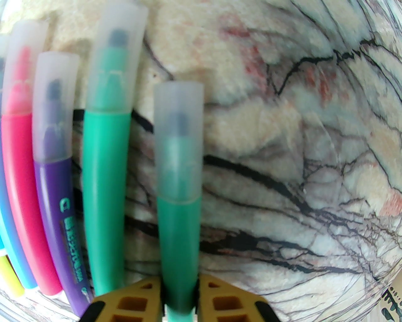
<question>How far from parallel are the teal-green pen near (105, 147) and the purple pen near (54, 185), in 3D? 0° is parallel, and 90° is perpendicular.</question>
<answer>4 degrees</answer>
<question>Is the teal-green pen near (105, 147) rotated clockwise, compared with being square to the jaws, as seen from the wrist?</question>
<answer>yes</answer>
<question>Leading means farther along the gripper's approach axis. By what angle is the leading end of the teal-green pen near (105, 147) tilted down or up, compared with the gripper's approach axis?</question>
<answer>up by 74 degrees</answer>
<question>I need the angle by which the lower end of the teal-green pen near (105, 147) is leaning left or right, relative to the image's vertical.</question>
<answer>left by 4 degrees</answer>
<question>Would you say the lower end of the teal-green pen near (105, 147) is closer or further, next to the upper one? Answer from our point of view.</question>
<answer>further</answer>
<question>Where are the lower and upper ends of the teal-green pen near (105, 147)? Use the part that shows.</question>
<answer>(109, 295) and (131, 2)</answer>
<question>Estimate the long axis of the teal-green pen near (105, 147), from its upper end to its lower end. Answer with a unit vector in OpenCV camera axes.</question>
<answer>[-0.15, 0.97, 0.18]</answer>
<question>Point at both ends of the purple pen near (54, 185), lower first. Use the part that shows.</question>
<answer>(88, 314) and (58, 51)</answer>
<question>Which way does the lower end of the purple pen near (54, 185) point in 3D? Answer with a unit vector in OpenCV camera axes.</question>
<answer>[-0.10, 0.97, 0.22]</answer>
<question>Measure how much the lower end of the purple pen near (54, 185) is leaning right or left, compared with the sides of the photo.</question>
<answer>right by 7 degrees</answer>
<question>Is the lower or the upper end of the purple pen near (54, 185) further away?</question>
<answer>lower</answer>
